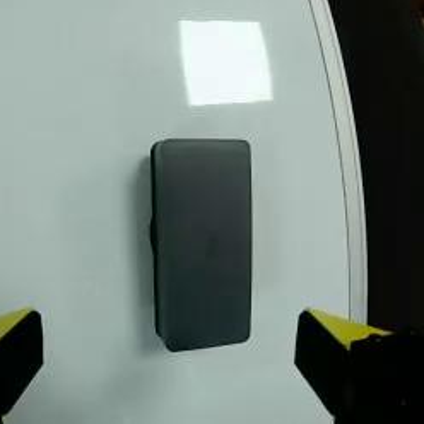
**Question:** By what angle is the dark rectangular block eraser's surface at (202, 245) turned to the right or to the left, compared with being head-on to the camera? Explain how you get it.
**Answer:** Normal (right, down, forward): (0.26, 0.03, -0.97)
Result: 14 deg right.

